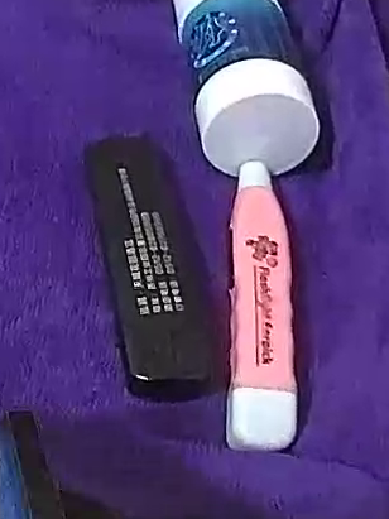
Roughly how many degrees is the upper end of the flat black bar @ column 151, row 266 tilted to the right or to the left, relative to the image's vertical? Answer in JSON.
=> {"direction": "left", "degrees": 13}
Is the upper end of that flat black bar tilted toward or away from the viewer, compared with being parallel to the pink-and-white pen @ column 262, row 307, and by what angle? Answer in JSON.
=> {"direction": "toward", "degrees": 3}
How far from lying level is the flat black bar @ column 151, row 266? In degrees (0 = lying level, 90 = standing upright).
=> 1°
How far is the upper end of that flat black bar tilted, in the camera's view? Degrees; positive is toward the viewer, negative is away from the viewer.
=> -35
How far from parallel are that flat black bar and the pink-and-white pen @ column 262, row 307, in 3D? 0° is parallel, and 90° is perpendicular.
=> 14°
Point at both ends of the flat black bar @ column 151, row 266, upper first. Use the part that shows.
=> column 118, row 135 and column 180, row 398
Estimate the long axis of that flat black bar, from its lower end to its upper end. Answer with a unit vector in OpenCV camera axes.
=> x=-0.23, y=-0.81, z=0.55
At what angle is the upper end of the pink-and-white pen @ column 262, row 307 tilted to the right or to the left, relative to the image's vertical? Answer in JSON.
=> {"direction": "left", "degrees": 1}
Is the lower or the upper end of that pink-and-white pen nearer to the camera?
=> lower
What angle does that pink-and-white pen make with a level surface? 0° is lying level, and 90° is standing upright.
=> 2°
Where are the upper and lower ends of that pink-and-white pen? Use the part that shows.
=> column 254, row 163 and column 261, row 450
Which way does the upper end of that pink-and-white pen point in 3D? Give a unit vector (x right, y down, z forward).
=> x=0.02, y=-0.80, z=0.60
